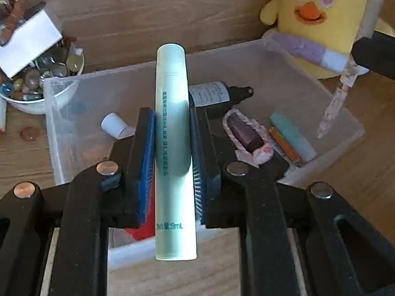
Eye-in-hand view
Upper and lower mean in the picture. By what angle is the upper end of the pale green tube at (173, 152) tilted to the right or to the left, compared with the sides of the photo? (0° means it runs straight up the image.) Left by 1°.
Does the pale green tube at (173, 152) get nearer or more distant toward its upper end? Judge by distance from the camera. More distant.
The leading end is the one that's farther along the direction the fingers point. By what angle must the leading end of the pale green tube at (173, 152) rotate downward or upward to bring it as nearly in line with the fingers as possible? Turn it down by 37°.
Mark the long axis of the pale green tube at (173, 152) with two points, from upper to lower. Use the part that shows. (171, 43) and (176, 260)
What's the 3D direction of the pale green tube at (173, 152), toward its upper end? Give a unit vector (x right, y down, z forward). (-0.06, -0.96, 0.28)
